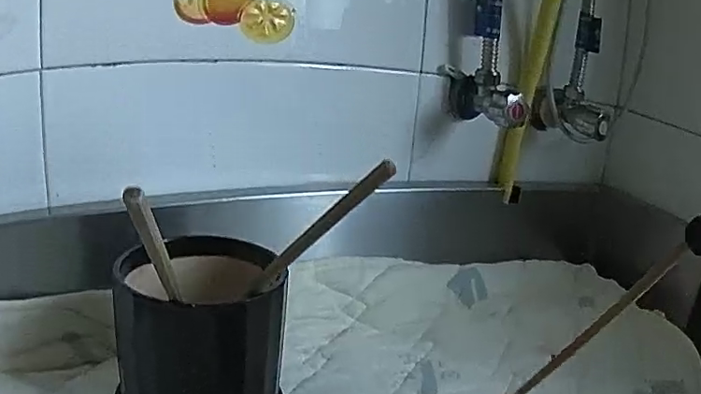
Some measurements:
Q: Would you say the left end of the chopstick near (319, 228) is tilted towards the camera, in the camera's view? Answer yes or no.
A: no
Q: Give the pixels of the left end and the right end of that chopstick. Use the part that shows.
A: (247, 294) and (392, 162)
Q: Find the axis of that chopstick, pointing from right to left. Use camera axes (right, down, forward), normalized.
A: x=-0.62, y=0.57, z=0.55
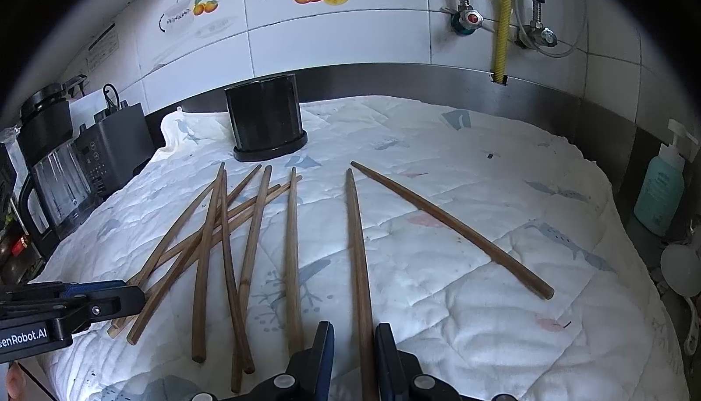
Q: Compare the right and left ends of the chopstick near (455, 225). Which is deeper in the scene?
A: left
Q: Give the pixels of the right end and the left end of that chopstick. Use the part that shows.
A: (552, 297) and (351, 162)
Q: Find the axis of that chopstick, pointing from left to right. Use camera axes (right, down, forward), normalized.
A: x=0.49, y=0.39, z=-0.78
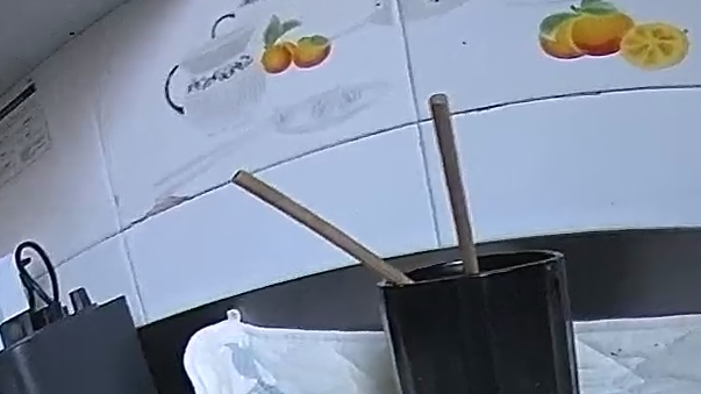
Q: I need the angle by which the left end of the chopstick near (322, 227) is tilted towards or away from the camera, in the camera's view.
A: towards by 20°
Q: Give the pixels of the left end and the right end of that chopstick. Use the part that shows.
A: (234, 174) and (407, 285)
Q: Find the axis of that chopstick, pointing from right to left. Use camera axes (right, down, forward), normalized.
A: x=-0.74, y=-0.58, z=-0.34
